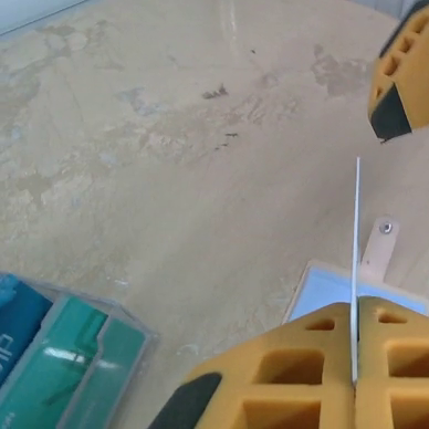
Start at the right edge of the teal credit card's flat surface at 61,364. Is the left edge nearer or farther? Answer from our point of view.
nearer
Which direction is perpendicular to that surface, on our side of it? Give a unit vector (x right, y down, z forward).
(0.62, -0.25, -0.74)
